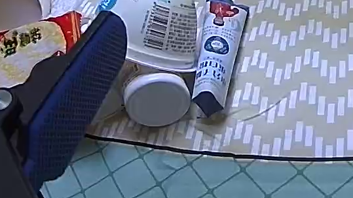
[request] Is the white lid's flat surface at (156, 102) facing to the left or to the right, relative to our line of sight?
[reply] To the right.
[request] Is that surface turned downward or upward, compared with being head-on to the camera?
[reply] Downward.
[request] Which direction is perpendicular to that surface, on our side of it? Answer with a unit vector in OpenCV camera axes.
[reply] (0.17, 0.65, -0.74)
